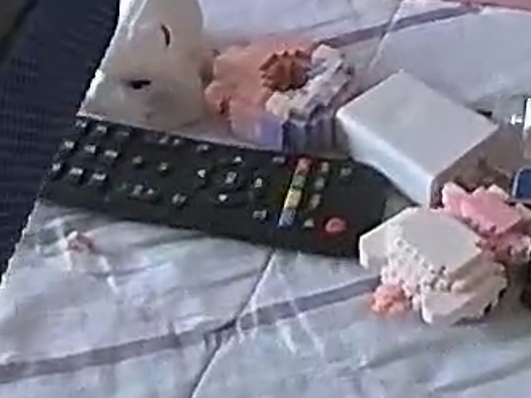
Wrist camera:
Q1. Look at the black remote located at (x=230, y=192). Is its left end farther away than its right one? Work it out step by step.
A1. Ends: left (x=49, y=156); right (x=412, y=216)
Axis, right to left (right, down, forward): [-0.97, -0.14, 0.19]
Result: Yep.

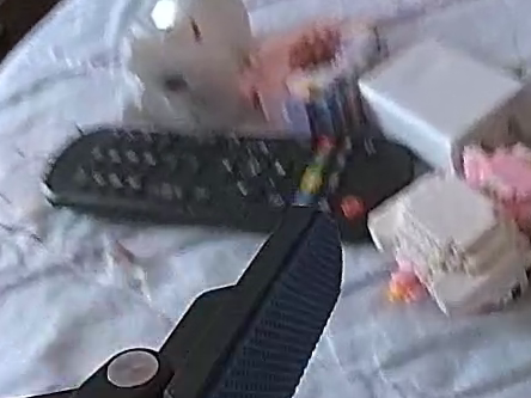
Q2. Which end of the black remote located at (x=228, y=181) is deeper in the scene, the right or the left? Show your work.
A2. Ends: right (x=415, y=184); left (x=44, y=171)
Axis, left to right (right, down, forward): [0.90, 0.01, -0.43]
Result: The left end.

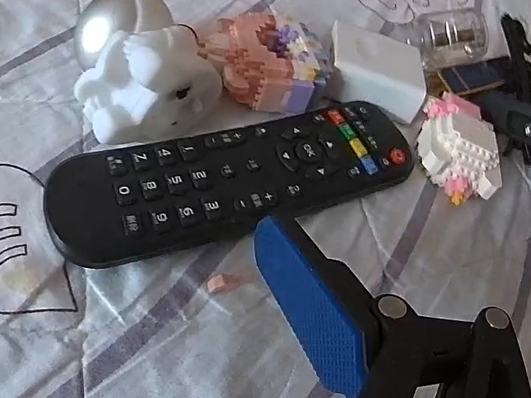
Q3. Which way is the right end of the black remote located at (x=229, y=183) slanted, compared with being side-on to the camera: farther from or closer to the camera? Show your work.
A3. Ends: right (x=406, y=130); left (x=46, y=221)
Axis, left to right (right, down, forward): [0.87, -0.23, 0.44]
Result: Farther from the camera.

